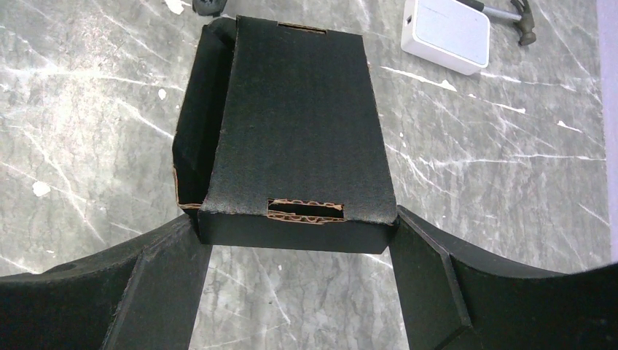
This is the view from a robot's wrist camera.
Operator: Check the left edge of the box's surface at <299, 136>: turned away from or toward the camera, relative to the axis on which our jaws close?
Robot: Toward the camera.
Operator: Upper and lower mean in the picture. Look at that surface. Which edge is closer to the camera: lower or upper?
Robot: The lower edge.
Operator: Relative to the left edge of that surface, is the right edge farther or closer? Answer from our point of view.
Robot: Farther.
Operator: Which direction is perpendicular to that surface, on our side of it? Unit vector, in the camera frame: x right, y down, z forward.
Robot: [0.17, -0.56, -0.81]
